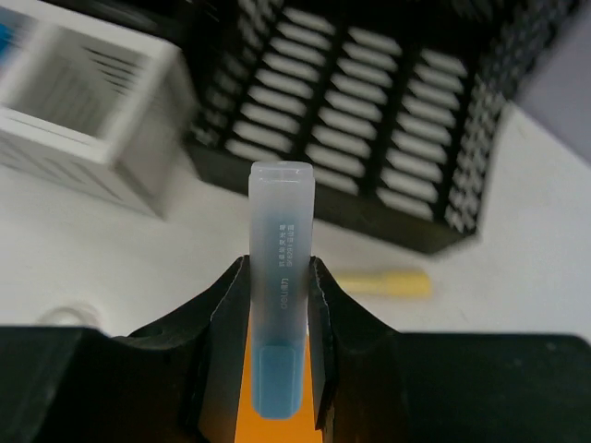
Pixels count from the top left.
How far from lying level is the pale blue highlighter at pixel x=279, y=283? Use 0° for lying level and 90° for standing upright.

33°.

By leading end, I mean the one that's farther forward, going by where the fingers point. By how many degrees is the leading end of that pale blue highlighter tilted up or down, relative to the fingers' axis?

54° up.

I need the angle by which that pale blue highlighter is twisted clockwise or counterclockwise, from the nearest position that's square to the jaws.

3° clockwise.

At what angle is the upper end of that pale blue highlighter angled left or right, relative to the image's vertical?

3° right.

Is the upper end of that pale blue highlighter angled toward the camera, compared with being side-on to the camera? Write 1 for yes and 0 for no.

1

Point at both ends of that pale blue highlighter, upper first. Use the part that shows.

x=285, y=161 and x=272, y=418

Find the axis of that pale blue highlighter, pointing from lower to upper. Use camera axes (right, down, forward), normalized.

(0.06, -0.97, -0.25)

